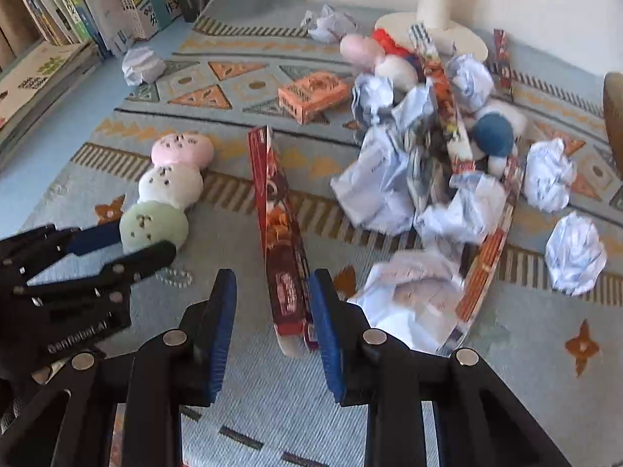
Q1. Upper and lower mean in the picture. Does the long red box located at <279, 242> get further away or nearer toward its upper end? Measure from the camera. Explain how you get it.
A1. Ends: upper <257, 127>; lower <301, 355>
Axis, lower to upper (right, down, forward): [-0.22, -0.84, 0.50]
Result: Further away

